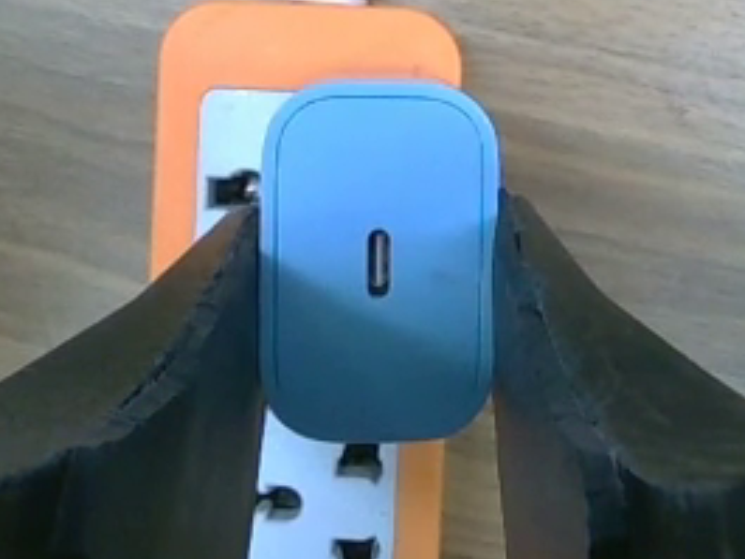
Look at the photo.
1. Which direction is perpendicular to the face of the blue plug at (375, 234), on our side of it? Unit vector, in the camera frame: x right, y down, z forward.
x=0.00, y=0.19, z=-0.98
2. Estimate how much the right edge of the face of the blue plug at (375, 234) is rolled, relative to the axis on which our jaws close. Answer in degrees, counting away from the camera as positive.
3
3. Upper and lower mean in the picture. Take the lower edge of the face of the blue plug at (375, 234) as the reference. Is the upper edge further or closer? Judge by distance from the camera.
Closer
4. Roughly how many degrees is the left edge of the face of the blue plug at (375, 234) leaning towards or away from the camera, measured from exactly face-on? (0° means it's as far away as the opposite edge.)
0°
